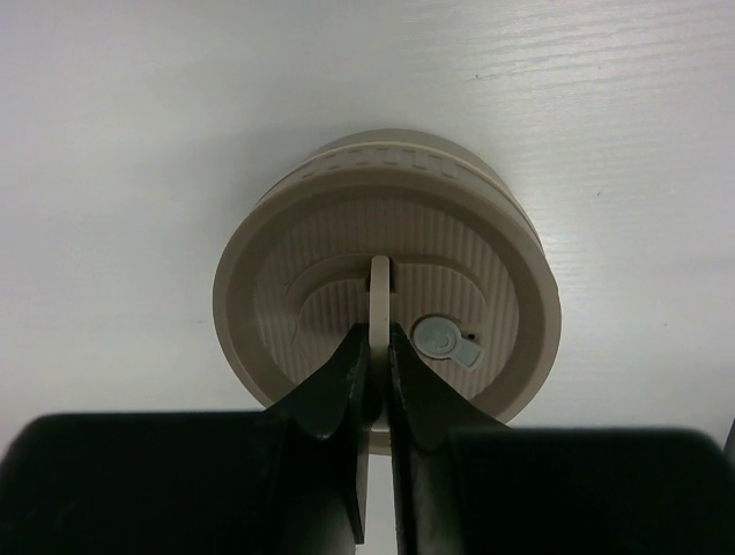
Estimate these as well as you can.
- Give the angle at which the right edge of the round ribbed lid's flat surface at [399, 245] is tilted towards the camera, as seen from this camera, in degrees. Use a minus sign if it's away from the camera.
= 1
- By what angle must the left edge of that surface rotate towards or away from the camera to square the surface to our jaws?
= Turn it 3 deg towards the camera
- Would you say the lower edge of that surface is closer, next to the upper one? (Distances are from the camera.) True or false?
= False
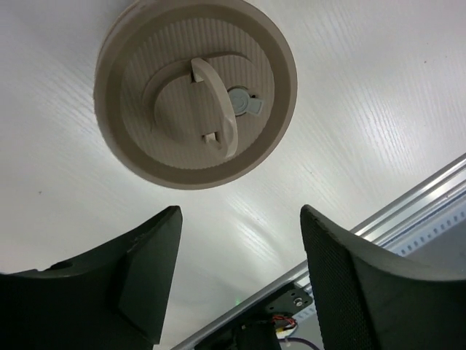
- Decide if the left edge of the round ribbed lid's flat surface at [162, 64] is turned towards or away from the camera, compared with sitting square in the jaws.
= Towards
